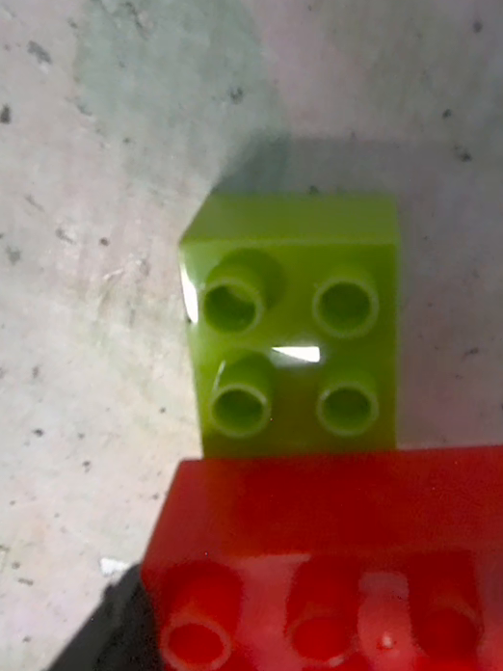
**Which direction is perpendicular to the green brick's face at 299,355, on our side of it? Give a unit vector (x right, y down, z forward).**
[-0.06, 0.45, -0.89]

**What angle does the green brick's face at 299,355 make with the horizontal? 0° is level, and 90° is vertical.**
7°.

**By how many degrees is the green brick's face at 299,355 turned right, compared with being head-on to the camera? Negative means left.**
0

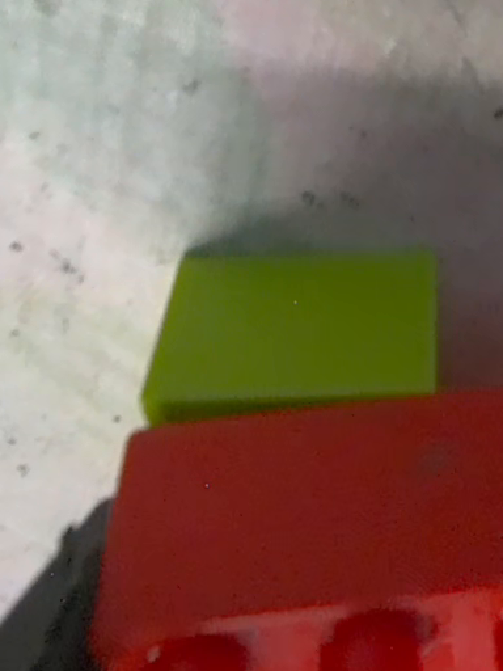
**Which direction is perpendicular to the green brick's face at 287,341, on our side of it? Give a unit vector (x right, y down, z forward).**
[-0.10, -0.67, -0.74]

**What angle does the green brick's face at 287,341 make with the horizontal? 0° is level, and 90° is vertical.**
86°.

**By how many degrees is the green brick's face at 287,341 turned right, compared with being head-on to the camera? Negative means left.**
-6

